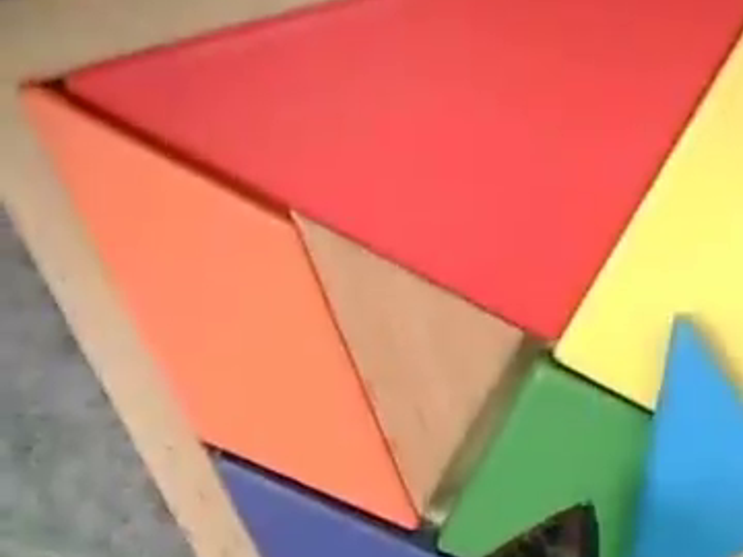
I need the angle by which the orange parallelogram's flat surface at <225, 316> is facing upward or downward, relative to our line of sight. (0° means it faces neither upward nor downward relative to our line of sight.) downward by 21 deg
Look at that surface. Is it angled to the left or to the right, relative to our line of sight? to the left
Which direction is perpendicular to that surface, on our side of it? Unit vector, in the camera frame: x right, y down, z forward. [-0.18, 0.30, -0.94]
